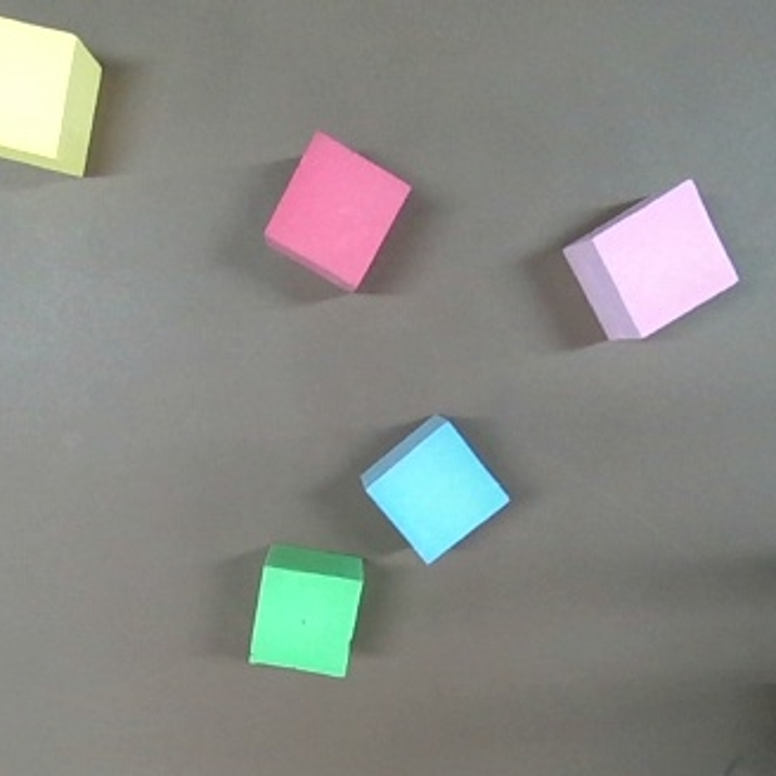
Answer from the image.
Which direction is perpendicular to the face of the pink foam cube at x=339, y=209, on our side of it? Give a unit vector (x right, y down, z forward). x=0.09, y=0.04, z=-1.00
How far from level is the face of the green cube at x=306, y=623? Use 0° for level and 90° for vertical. 2°
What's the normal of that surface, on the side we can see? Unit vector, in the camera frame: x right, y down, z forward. x=0.05, y=0.04, z=-1.00
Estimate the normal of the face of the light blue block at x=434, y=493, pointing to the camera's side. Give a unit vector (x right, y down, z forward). x=0.06, y=0.03, z=-1.00
